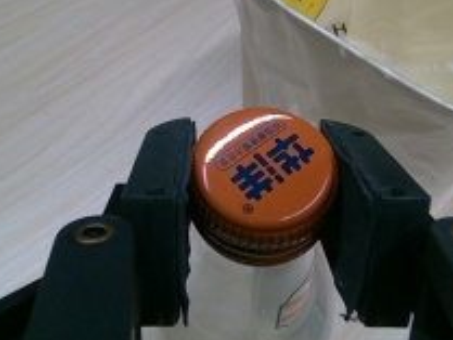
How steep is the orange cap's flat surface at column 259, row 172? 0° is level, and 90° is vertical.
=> 6 deg.
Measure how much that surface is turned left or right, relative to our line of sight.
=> 4 deg right.
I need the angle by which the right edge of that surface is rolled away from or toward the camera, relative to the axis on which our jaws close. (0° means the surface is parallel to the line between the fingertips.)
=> 1 deg toward.
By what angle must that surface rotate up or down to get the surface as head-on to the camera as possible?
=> Turn it 35 deg down.
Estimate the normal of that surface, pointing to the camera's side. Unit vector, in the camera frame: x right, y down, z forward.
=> [0.00, -0.58, -0.81]
